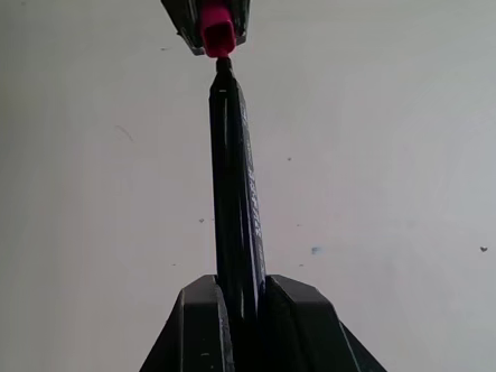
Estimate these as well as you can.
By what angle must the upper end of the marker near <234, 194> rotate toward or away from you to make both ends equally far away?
Turn it 32° toward me

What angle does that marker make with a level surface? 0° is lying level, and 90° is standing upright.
7°

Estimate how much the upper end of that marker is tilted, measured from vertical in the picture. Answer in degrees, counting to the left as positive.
5

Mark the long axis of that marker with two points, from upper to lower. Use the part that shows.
<222, 57> and <245, 320>

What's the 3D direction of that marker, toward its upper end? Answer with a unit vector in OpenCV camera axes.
(-0.10, -0.86, 0.51)

